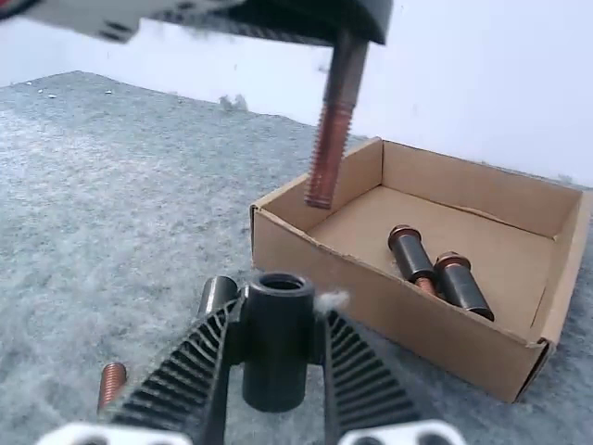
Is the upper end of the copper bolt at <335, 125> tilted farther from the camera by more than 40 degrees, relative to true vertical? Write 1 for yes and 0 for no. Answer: 0
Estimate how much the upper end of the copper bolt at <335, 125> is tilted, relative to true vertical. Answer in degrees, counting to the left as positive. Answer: -9
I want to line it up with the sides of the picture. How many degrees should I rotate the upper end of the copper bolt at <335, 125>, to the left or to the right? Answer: Turn it 12 degrees to the left
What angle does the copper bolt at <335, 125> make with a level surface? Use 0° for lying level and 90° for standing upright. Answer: 66 degrees
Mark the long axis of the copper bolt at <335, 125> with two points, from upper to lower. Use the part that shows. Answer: <355, 33> and <317, 207>
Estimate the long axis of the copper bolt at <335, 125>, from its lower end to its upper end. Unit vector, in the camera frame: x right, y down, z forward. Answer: x=0.20, y=-0.97, z=-0.17
